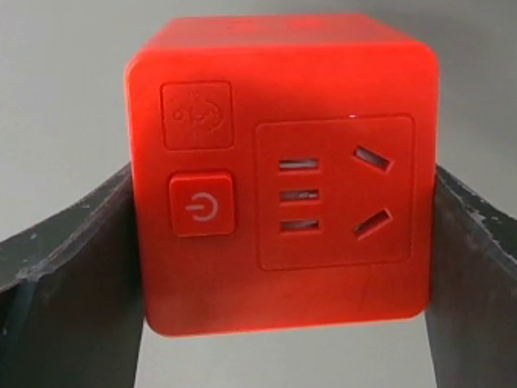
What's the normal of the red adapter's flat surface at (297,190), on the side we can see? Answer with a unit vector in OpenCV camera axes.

[0.00, 0.35, -0.94]

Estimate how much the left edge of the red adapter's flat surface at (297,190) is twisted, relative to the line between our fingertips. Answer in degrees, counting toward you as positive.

3

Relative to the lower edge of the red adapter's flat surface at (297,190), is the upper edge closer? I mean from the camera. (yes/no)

yes

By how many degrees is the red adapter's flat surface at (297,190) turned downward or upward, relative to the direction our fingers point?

39 degrees upward

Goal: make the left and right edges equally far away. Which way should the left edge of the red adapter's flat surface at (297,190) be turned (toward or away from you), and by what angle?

turn it 4 degrees away from me

